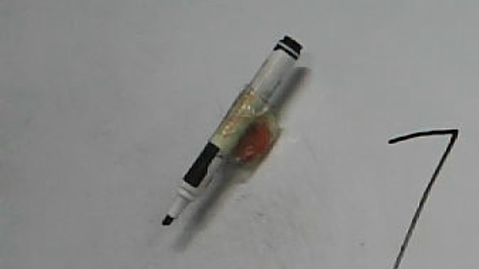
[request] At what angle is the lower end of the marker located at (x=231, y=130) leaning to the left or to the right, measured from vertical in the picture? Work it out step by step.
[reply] Ends: lower (x=162, y=224); upper (x=296, y=41)
Result: left by 36 degrees
